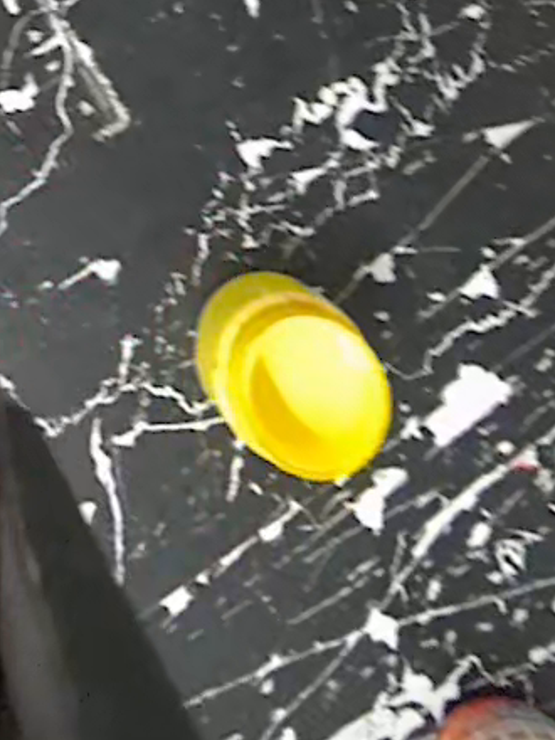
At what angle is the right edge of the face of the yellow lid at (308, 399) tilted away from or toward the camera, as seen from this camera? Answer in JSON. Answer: {"direction": "away", "degrees": 8}
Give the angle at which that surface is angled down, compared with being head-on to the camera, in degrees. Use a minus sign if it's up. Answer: 12
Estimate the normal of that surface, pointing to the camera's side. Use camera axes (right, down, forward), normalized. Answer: (0.11, 0.19, -0.98)
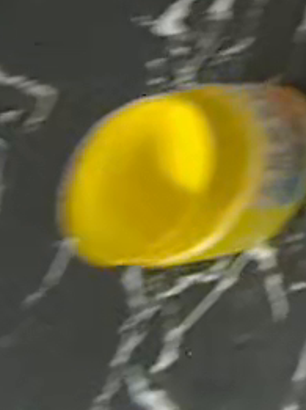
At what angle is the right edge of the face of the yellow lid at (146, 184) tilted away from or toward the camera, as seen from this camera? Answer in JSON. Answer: {"direction": "toward", "degrees": 35}
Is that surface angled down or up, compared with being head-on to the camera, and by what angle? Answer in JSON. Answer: {"direction": "down", "degrees": 2}
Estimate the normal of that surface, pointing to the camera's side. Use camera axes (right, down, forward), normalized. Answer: (-0.57, 0.05, -0.82)
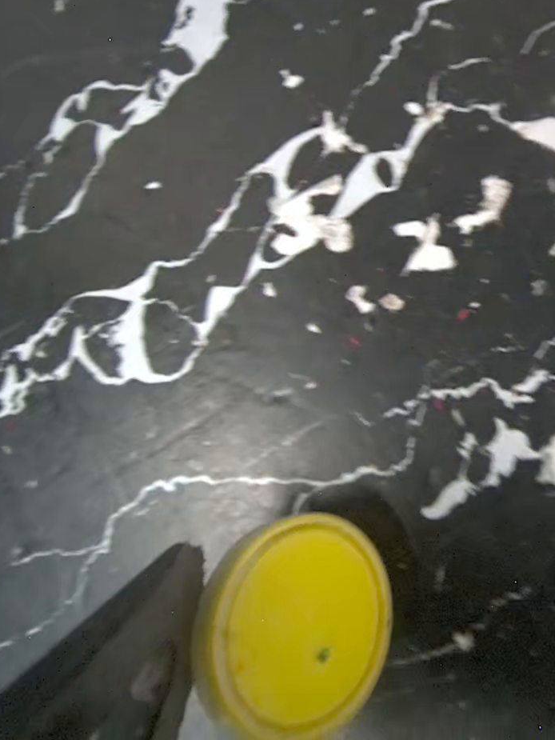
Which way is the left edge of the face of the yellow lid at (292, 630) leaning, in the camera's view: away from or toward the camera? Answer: Toward
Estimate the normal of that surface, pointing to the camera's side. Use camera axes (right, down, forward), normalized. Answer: (0.14, -0.20, -0.97)
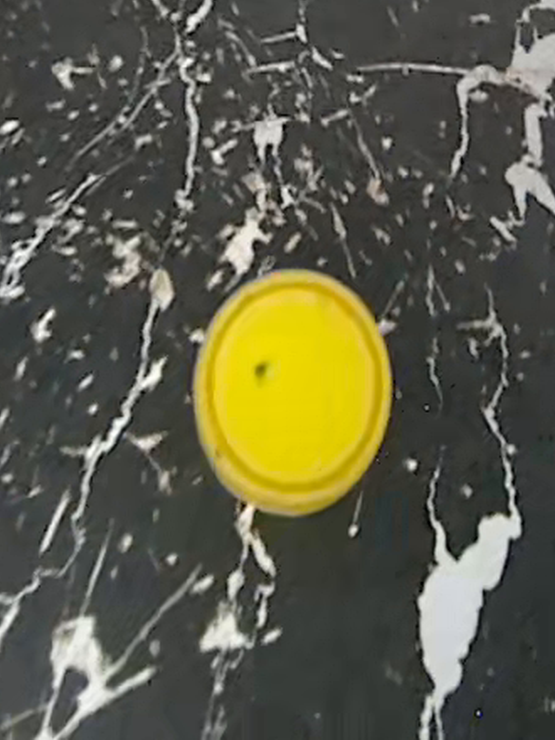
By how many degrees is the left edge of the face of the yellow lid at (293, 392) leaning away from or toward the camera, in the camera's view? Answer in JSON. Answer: {"direction": "toward", "degrees": 2}
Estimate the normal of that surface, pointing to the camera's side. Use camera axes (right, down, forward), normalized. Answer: (0.01, -0.07, -1.00)
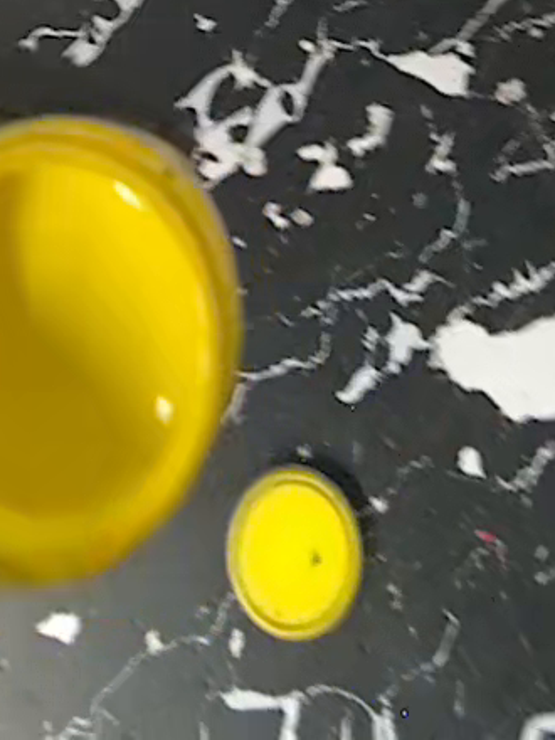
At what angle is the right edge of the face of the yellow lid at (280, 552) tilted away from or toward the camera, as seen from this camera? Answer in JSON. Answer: {"direction": "toward", "degrees": 3}
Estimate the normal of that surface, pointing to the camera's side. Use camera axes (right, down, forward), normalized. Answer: (-0.06, -0.01, -1.00)
